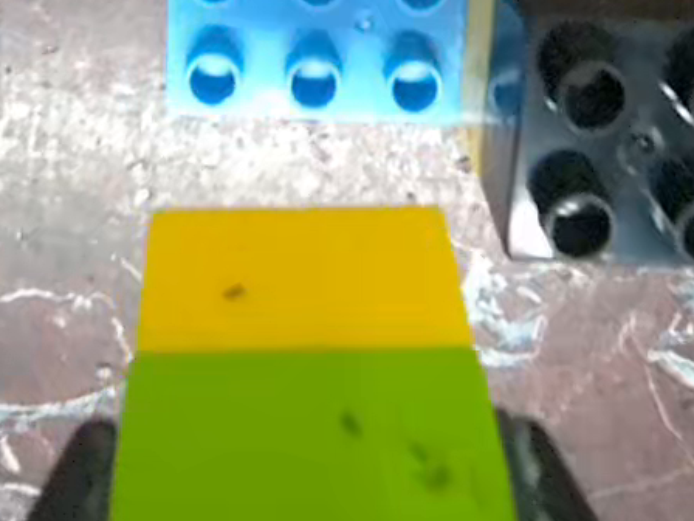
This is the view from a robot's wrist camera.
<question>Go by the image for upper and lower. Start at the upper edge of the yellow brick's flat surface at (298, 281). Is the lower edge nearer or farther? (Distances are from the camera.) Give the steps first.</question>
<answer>Normal (right, down, forward): (0.00, -0.81, -0.59)
Result: Nearer</answer>
